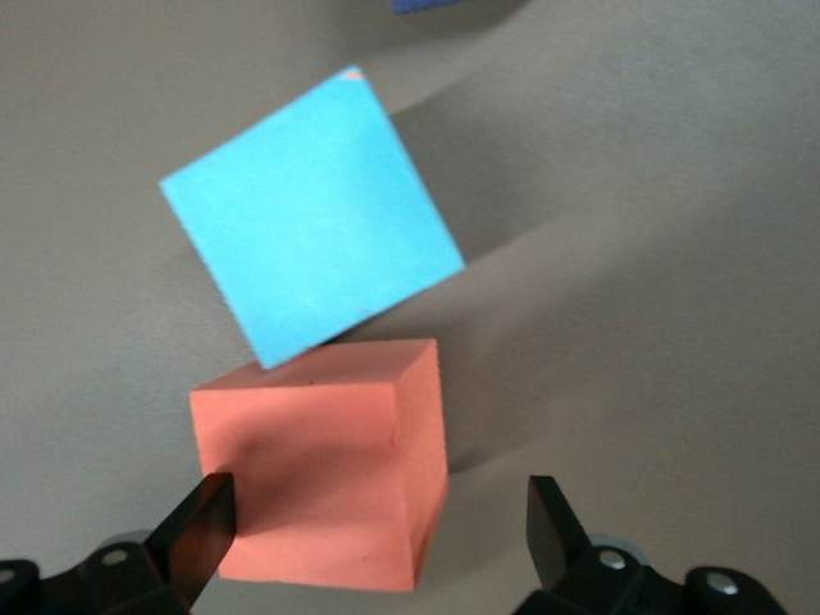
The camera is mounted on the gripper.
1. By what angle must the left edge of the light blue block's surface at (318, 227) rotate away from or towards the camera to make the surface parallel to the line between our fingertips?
turn it 4 deg towards the camera
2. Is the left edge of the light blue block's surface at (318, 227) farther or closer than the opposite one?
farther
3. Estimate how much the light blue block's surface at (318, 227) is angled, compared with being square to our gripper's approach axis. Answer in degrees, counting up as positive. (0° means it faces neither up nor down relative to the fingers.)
-3
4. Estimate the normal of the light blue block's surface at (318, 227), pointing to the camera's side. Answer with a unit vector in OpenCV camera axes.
[-0.08, 0.14, -0.99]
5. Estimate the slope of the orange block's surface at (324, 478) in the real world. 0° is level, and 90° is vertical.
7 deg
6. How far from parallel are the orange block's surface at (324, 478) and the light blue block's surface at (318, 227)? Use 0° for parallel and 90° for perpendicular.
7 deg
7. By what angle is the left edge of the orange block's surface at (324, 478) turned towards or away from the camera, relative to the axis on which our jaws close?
12 deg away
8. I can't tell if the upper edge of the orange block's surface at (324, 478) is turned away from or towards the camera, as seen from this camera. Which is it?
towards
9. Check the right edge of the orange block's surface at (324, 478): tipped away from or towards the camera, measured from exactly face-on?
towards
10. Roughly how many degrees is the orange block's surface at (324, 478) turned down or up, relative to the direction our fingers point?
3 deg down
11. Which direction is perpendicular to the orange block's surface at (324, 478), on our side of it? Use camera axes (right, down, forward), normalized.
[-0.21, 0.13, -0.97]
